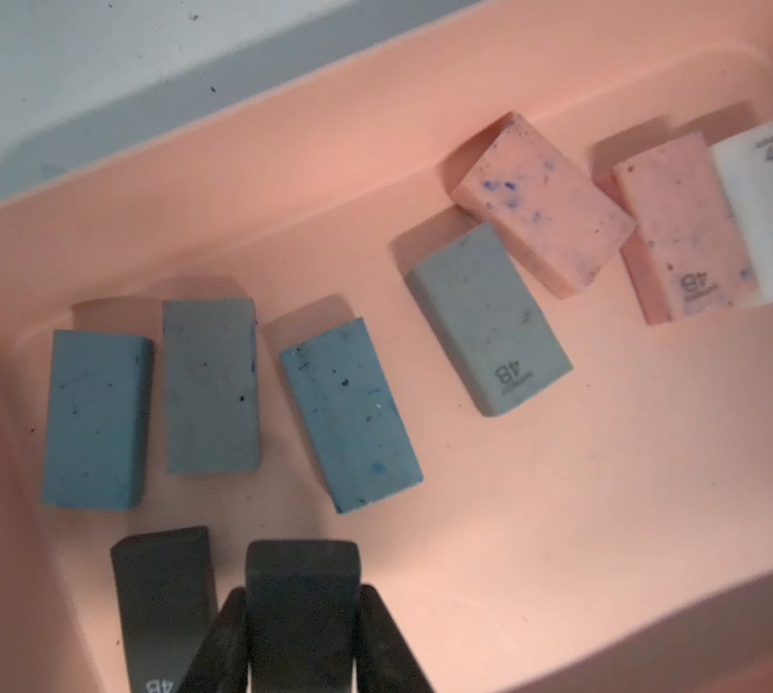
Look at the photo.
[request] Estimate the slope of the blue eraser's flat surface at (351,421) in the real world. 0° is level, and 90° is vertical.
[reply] 6°.
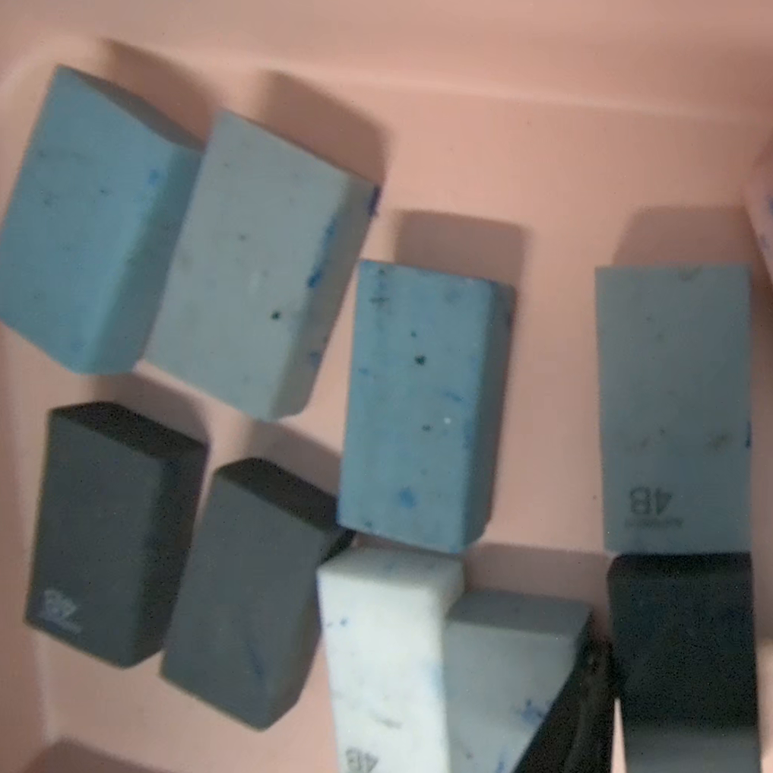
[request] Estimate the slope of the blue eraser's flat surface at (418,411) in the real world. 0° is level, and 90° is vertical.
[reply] 0°.
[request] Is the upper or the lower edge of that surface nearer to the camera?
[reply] Upper.
